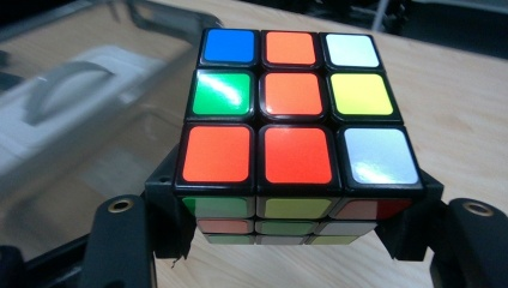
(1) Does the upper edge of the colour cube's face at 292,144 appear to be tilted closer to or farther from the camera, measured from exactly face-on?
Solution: Farther.
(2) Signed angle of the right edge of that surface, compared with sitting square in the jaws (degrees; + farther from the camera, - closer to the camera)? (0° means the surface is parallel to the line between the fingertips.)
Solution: 0
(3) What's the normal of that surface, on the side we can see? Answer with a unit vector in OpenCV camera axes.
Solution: x=0.02, y=-0.48, z=-0.88
